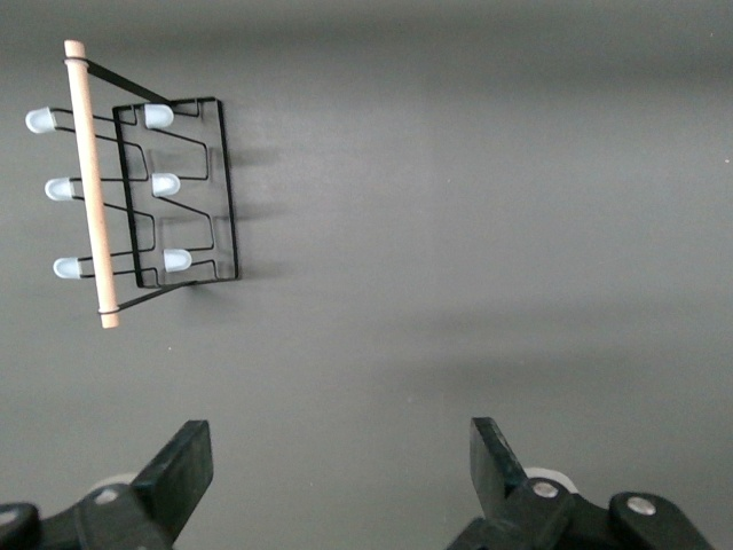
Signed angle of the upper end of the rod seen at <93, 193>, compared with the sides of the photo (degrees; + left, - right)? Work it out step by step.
Ends: upper <73, 40>; lower <110, 327>
Result: 7
